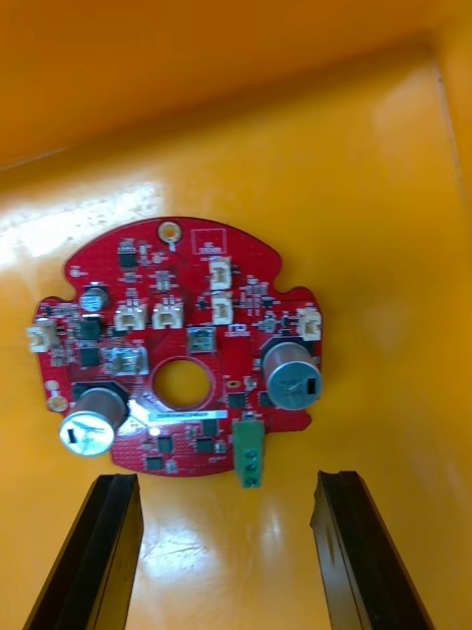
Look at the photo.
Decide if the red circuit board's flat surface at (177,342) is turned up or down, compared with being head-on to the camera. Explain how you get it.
Normal (right, down, forward): (0.04, 0.33, -0.94)
Result: Down.

